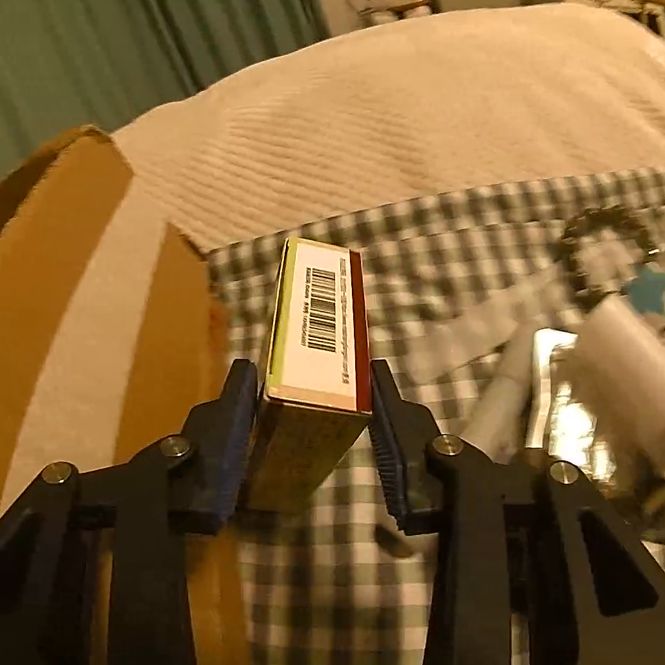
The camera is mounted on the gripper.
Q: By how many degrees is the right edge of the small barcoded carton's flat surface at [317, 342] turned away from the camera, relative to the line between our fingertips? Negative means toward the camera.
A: 11
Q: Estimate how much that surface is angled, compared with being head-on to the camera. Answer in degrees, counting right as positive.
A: 15
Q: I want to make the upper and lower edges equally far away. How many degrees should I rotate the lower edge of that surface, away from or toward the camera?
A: turn it 35° away from the camera
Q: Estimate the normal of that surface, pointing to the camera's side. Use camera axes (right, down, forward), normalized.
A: [0.24, -0.58, -0.78]
